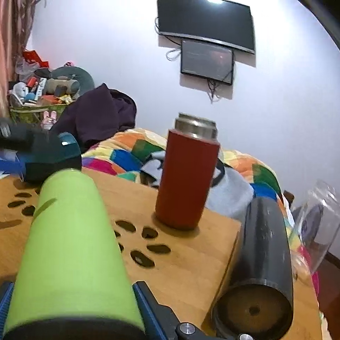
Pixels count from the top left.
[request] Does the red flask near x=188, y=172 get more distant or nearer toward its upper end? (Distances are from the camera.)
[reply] Nearer
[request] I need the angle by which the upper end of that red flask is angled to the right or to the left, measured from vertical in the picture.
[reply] Right by 10°
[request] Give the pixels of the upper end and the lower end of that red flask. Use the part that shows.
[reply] x=195, y=116 and x=175, y=228
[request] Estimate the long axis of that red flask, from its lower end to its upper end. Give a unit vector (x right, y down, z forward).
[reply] [0.17, -0.95, -0.27]
